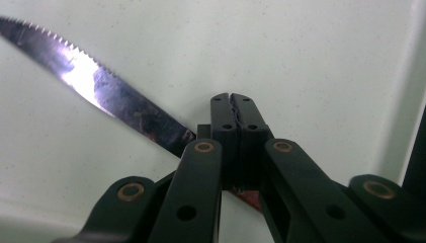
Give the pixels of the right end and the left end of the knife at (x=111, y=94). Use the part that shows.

(x=187, y=147) and (x=0, y=16)

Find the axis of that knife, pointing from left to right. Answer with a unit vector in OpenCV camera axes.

[0.79, 0.59, 0.18]

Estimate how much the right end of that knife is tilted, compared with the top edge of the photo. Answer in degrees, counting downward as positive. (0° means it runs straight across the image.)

35

